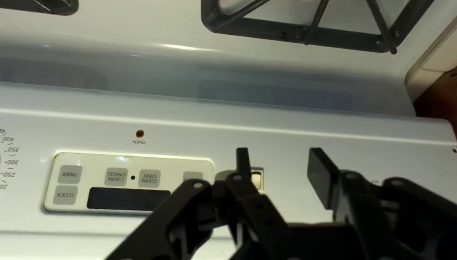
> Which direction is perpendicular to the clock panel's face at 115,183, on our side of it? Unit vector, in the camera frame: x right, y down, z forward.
x=0.12, y=-0.26, z=-0.96
